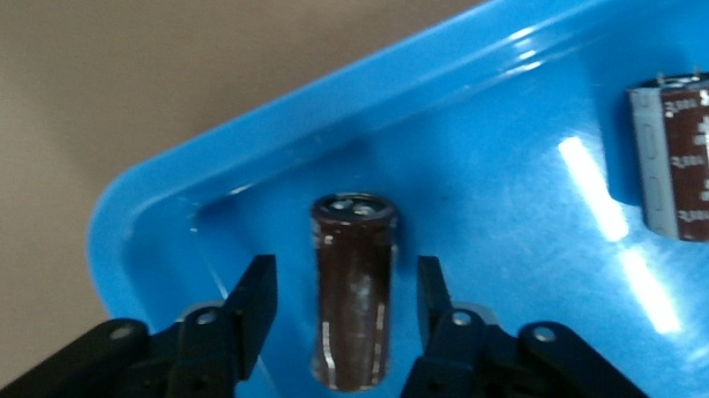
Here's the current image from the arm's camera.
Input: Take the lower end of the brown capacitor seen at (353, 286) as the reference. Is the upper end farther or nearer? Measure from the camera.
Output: Nearer
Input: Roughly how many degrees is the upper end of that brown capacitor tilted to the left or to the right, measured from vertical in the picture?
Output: 1 degree right
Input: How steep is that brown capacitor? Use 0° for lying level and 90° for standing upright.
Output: 2 degrees
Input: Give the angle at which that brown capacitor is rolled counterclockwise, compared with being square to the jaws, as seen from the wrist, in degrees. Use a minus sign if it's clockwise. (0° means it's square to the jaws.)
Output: -2
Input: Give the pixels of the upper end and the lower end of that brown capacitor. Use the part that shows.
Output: (355, 193) and (351, 392)
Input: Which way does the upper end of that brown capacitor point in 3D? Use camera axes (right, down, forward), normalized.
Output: [0.01, -0.94, -0.33]
